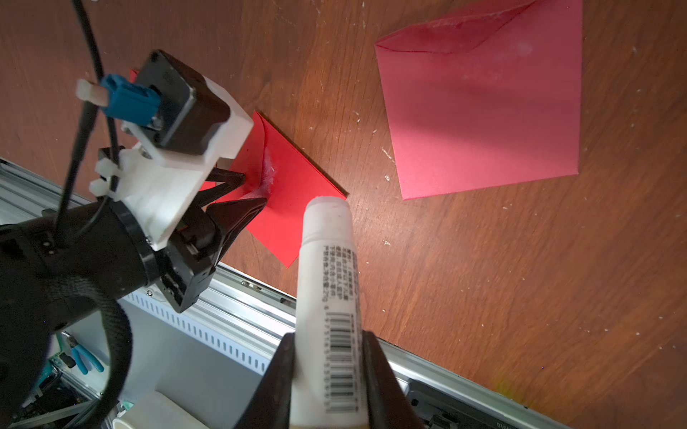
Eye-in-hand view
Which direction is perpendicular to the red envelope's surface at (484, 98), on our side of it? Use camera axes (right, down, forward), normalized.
(-0.30, 0.36, -0.89)
